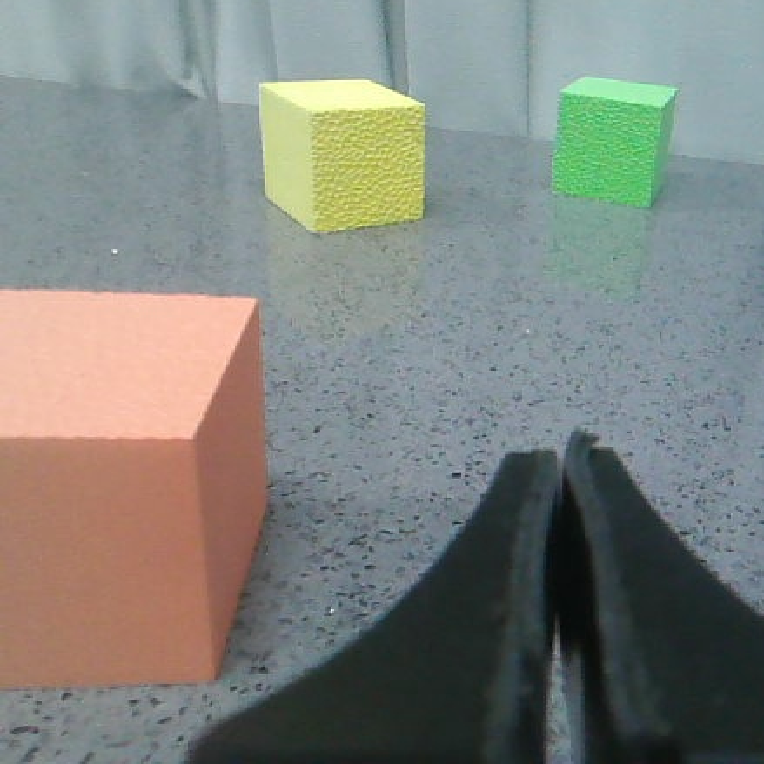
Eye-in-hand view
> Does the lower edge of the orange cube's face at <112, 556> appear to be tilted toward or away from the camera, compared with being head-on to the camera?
Away
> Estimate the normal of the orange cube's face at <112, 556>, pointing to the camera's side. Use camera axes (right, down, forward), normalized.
[-0.04, 0.51, -0.86]
